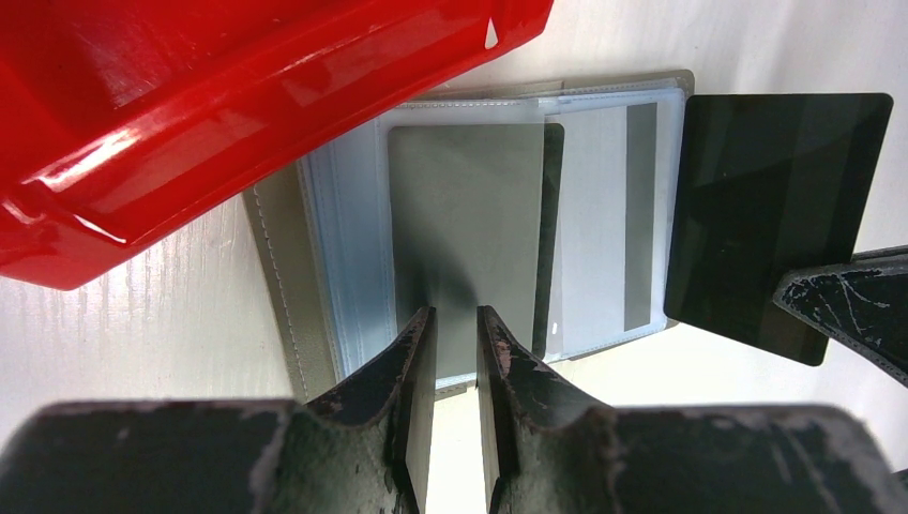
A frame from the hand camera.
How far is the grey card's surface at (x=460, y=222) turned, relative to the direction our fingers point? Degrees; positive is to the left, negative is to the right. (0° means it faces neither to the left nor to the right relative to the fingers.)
-23
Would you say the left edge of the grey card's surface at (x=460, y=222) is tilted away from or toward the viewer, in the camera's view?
toward the viewer
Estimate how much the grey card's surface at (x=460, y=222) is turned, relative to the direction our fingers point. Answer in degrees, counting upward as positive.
32
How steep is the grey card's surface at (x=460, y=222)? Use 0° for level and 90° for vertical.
3 deg
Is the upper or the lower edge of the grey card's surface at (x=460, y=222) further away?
the lower edge
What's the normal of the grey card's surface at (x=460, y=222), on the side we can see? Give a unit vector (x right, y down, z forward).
[0.33, 0.29, -0.90]
